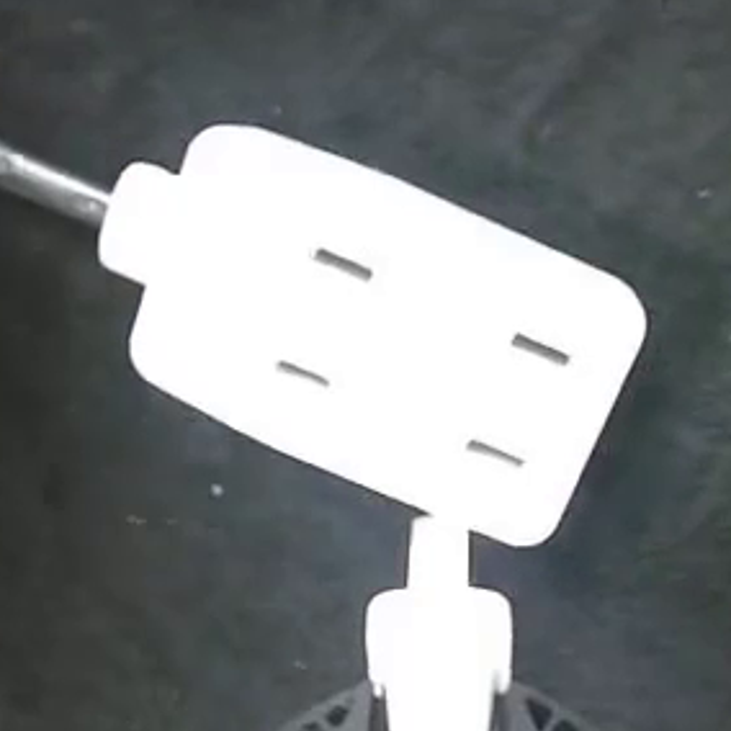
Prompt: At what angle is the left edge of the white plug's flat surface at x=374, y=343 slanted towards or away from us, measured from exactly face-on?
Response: away by 11°

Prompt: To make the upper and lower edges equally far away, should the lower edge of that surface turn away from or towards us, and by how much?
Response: turn it towards us by 6°

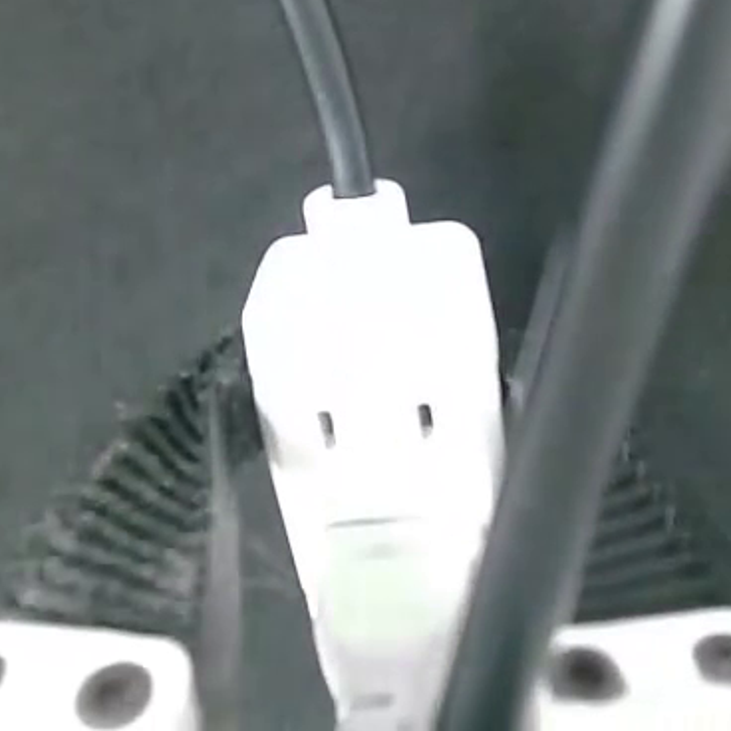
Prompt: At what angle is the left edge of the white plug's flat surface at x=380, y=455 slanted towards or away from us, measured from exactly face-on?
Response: away by 7°

